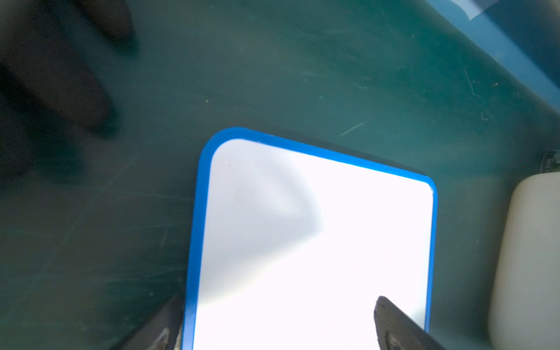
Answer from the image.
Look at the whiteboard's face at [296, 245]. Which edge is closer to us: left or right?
Left
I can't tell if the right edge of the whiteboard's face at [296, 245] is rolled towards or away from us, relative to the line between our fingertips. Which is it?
Away
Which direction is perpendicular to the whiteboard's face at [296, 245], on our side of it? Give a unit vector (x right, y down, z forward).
[0.40, -0.04, -0.92]
